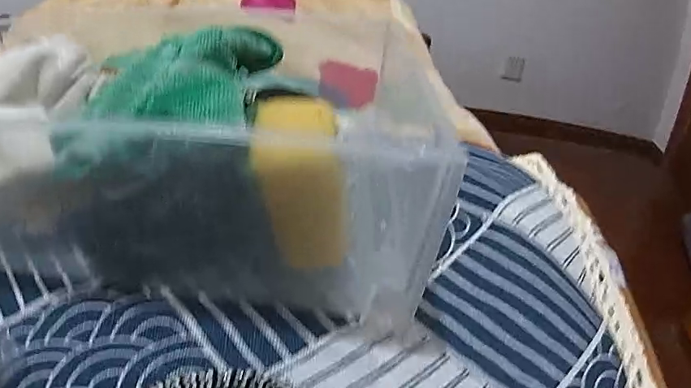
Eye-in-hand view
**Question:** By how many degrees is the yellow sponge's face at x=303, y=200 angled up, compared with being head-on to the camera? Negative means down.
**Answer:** -38

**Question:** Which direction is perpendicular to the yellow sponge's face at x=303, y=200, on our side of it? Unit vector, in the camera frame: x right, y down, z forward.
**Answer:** x=-0.03, y=0.60, z=-0.80

